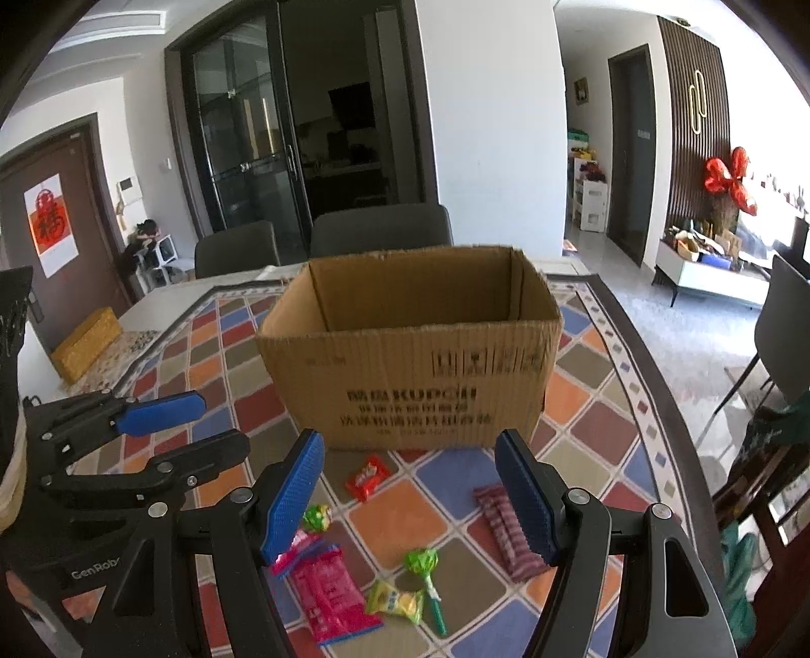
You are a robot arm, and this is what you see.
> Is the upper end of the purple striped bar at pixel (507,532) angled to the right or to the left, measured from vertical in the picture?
to the left
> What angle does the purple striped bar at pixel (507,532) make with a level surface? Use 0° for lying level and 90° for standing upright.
1°
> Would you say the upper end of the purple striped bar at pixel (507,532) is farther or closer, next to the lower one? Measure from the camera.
farther
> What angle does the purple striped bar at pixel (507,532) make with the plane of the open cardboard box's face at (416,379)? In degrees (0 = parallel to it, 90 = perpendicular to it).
71°
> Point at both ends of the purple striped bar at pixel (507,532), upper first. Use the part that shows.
(484,484) and (530,580)
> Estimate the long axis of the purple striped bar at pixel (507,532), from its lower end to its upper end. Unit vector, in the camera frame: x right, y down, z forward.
[-0.25, -0.51, 0.82]
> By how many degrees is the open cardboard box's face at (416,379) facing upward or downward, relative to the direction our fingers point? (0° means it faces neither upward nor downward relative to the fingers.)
25° downward
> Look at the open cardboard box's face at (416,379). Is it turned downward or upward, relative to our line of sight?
downward
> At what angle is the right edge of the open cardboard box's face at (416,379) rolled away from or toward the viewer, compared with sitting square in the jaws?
4° toward the viewer
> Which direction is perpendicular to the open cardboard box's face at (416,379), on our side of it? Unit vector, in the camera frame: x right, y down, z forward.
[-0.08, 0.59, -0.80]
